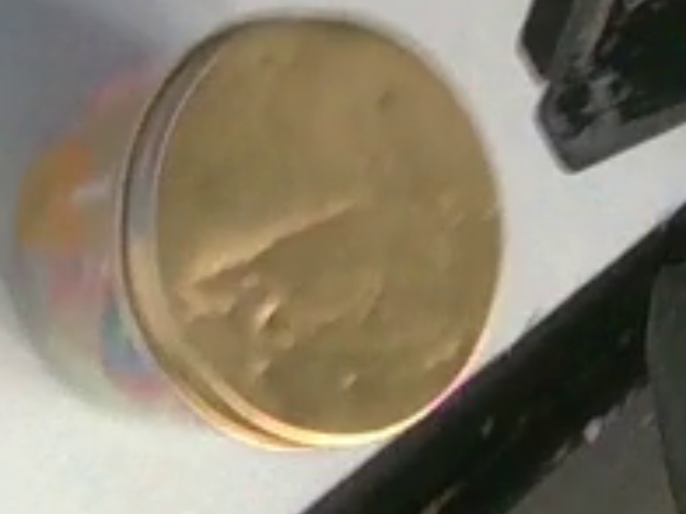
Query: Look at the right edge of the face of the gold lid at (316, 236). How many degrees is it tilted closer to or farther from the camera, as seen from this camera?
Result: 33° farther from the camera
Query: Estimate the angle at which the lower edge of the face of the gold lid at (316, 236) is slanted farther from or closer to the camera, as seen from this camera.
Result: 5° closer to the camera
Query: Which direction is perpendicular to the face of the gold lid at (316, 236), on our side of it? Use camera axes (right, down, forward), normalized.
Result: x=0.56, y=-0.06, z=-0.83
